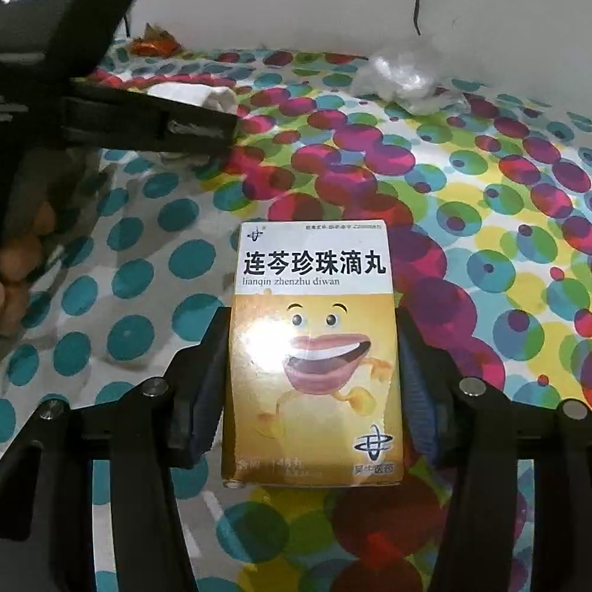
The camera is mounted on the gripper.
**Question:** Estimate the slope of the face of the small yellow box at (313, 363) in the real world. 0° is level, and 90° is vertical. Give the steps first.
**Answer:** Normal (right, down, forward): x=-0.05, y=-0.40, z=-0.91
Up: x=-0.12, y=-0.51, z=-0.85
Result: 8 degrees

